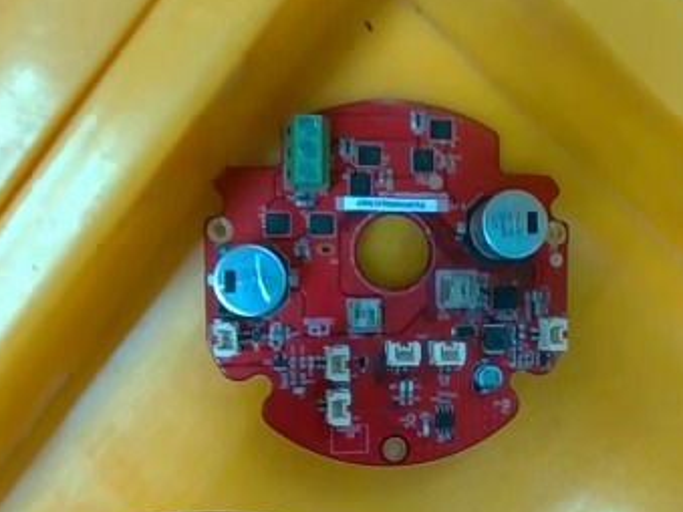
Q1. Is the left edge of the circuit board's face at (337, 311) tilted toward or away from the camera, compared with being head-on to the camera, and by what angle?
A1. 3° toward.

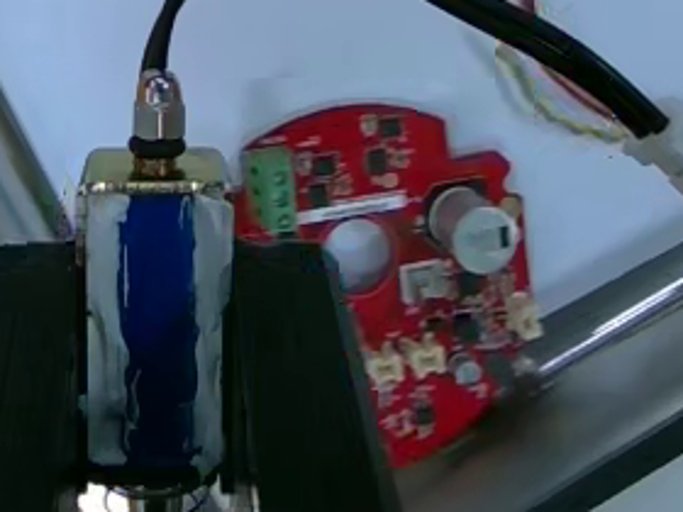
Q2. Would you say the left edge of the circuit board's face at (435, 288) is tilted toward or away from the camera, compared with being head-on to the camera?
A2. Toward.

